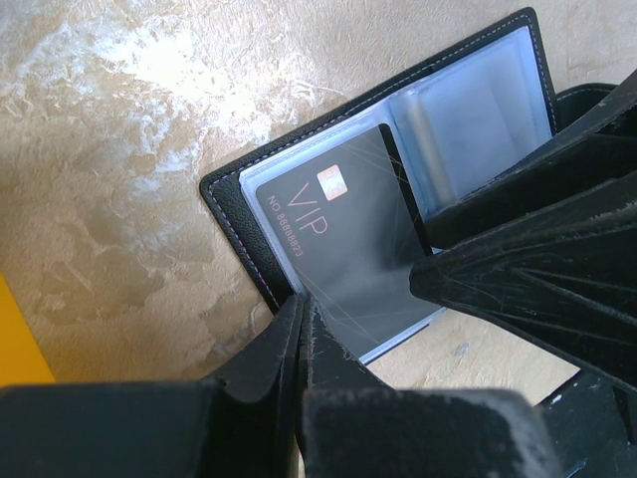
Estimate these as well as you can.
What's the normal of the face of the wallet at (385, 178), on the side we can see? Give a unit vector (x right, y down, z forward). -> x=0.34, y=0.18, z=-0.92
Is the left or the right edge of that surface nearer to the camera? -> The left edge.
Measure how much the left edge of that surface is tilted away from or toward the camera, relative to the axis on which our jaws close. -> 20° toward the camera.
